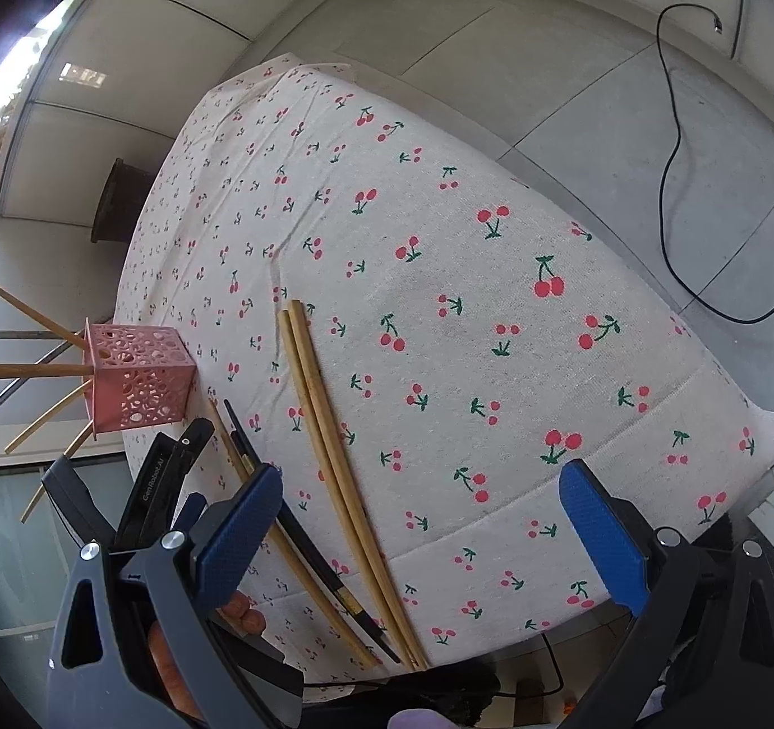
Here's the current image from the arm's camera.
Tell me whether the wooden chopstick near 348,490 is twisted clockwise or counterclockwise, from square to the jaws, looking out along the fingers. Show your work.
Ends: upper 294,299; lower 424,669
Axis, lower to upper (right, down, forward): x=-0.30, y=-0.94, z=0.19
Fingers: x=0.09, y=-0.24, z=0.97
Result: CCW.
